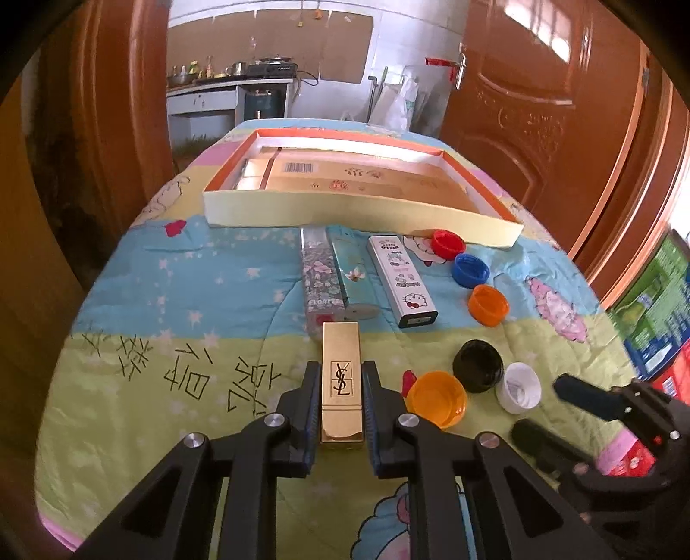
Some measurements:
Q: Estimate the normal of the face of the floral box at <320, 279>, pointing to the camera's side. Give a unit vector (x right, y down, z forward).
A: [0.15, -0.72, -0.68]
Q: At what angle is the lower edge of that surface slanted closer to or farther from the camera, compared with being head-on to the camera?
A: closer by 46°
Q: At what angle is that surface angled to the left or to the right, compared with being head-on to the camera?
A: right by 7°
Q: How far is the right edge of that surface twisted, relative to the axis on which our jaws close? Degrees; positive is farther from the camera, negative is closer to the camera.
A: 8
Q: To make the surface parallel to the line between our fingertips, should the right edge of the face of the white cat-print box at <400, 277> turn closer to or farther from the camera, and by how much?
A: turn it closer to the camera by 4°
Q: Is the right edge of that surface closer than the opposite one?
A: no
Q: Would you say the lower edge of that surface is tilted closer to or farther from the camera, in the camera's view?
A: closer
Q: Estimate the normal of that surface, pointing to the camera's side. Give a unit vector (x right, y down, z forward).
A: [0.09, -0.71, -0.70]
